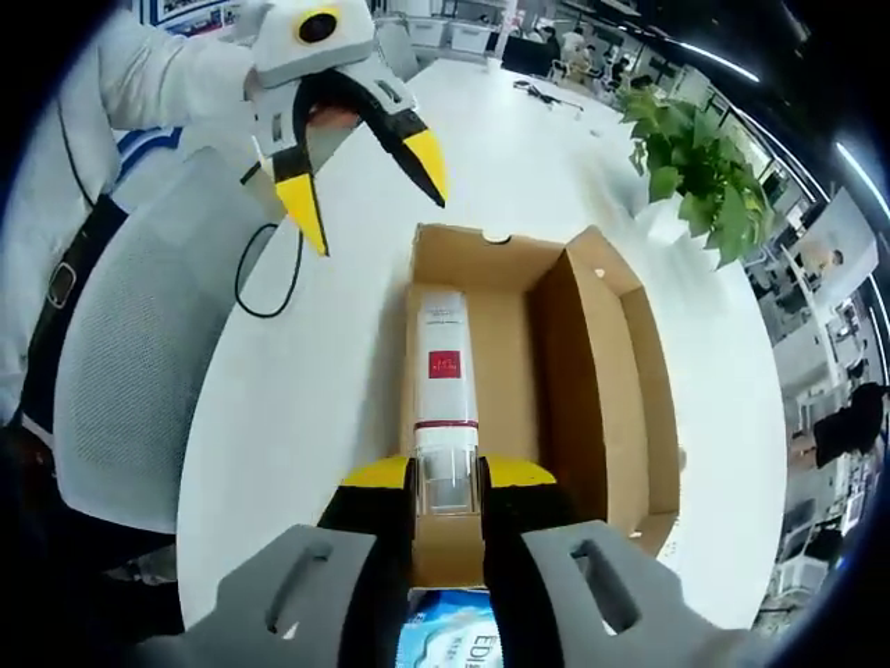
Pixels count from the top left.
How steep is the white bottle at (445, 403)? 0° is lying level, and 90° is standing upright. 9°
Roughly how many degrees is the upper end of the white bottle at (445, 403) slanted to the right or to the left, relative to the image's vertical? to the left by 2°
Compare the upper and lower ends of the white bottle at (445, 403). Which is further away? the upper end
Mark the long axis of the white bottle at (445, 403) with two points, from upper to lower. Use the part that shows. (442, 291) and (449, 513)
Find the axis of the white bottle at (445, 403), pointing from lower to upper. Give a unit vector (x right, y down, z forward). x=-0.03, y=-0.82, z=0.58
